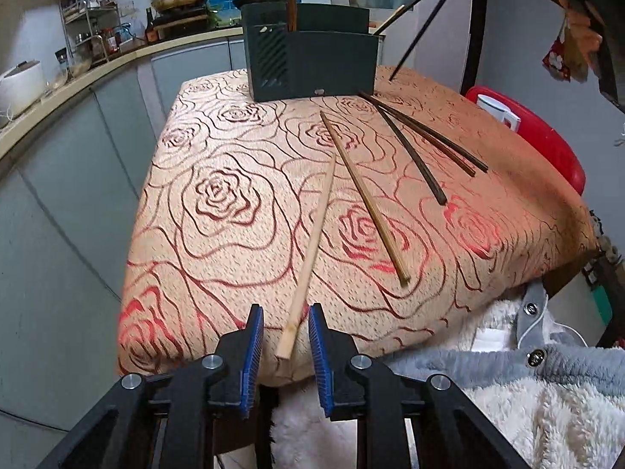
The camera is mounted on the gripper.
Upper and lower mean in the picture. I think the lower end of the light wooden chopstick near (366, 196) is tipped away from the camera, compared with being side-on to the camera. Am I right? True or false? False
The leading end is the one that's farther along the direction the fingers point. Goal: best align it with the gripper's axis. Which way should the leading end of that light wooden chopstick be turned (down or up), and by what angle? Turn it down by 35°
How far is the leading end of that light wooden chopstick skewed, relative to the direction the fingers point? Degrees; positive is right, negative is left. -7
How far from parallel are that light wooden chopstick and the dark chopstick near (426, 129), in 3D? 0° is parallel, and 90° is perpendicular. 25°
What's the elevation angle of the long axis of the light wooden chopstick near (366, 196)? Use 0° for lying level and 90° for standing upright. 0°
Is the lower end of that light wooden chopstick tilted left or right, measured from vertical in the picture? Right
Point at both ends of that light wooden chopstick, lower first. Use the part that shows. (406, 284) and (319, 112)
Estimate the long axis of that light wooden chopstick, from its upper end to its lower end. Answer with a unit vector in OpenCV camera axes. x=0.17, y=0.73, z=-0.66
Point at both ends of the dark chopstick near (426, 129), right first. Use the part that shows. (487, 170) and (359, 95)
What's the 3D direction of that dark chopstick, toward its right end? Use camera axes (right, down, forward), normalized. x=0.57, y=0.63, z=-0.53
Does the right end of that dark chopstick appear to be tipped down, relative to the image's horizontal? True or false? True
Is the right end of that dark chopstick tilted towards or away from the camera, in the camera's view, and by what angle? Towards by 28°
